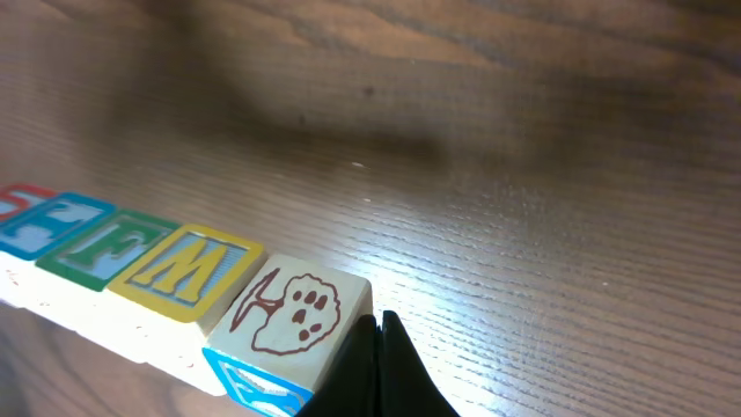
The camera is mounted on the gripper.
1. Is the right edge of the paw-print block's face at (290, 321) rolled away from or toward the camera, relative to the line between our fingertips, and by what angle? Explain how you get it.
Normal (right, down, forward): (-0.08, -0.75, -0.66)
Line between the fingertips: (1.00, 0.01, 0.00)
Result: 5 degrees toward.
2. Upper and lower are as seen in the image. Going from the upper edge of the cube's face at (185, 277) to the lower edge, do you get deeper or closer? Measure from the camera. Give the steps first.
Normal (right, down, forward): (-0.06, -0.81, -0.59)
Result: Closer.
